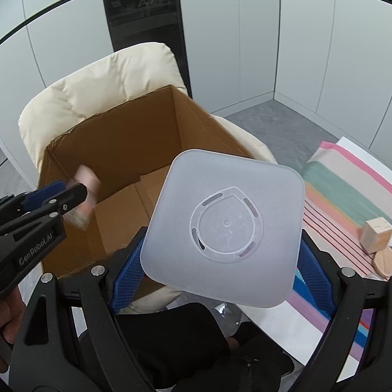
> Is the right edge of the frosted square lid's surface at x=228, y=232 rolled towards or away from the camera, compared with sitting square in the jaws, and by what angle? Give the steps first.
Normal (right, down, forward): x=-0.16, y=-0.28, z=-0.95
Line between the fingertips: x=0.99, y=0.01, z=-0.12
Result: 2 degrees towards
